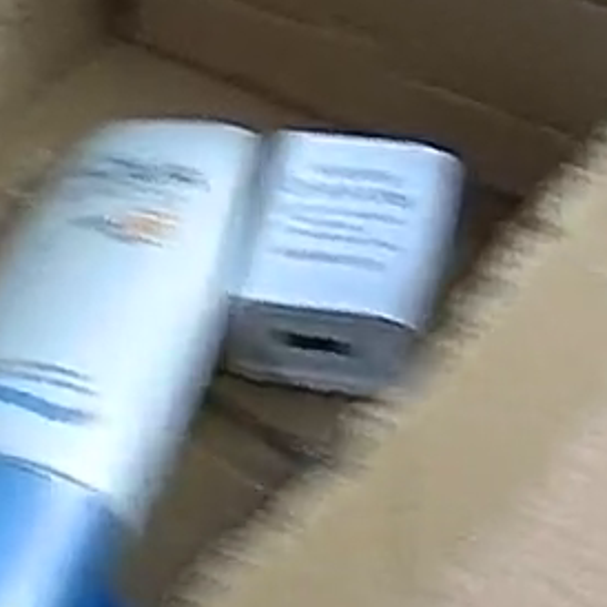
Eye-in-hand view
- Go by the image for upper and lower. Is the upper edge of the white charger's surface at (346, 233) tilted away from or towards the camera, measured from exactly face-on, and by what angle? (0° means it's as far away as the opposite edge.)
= Away from the camera by 45 degrees
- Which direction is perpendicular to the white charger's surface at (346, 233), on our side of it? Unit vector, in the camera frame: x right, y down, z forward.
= [-0.04, -0.67, -0.74]
